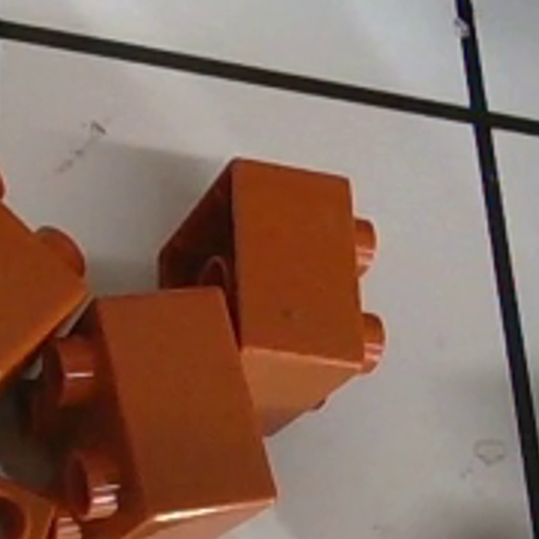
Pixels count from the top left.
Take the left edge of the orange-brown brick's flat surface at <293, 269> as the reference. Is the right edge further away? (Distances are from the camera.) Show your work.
Normal (right, down, forward): (0.43, -0.44, -0.79)
Result: Yes.
